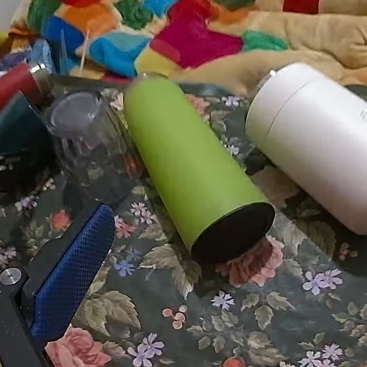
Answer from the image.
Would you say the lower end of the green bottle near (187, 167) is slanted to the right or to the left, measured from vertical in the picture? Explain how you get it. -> Ends: lower (241, 254); upper (137, 77)
Result: Right
